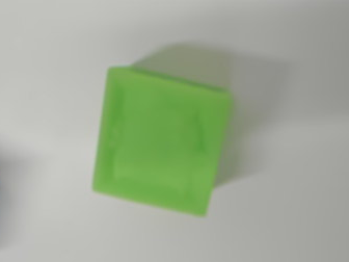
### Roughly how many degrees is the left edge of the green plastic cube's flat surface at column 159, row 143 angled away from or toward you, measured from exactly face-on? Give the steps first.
Normal (right, down, forward): [-0.07, 0.11, -0.99]
Result: away from me by 5 degrees

